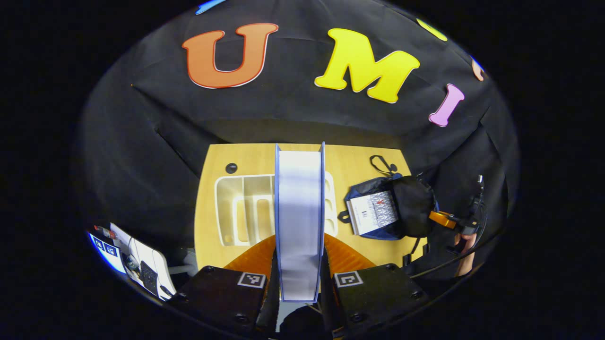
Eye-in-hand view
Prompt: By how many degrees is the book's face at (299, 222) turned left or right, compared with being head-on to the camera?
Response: Right by 1°

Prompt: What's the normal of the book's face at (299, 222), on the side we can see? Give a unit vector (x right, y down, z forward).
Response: [0.04, -0.18, -0.98]

